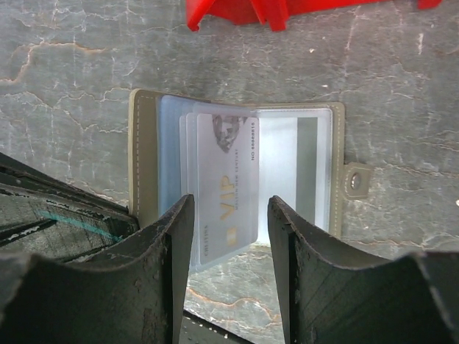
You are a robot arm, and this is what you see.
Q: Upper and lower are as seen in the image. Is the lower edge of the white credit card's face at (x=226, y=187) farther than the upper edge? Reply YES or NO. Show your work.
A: Normal (right, down, forward): (0.82, 0.07, -0.57)
Result: YES
